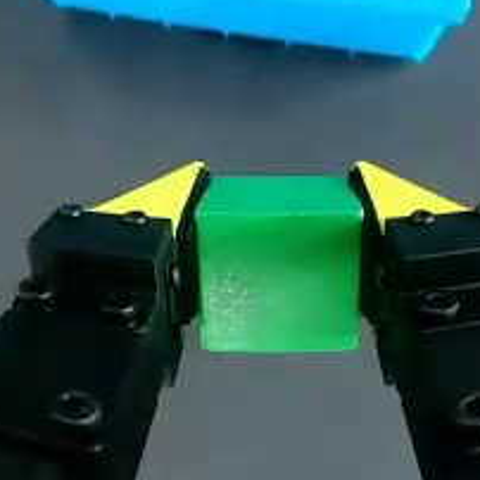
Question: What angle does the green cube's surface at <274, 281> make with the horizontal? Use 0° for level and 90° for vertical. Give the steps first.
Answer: Normal (right, down, forward): (-0.03, 0.35, -0.94)
Up: (-0.12, 0.00, -0.99)
Result: 21 degrees

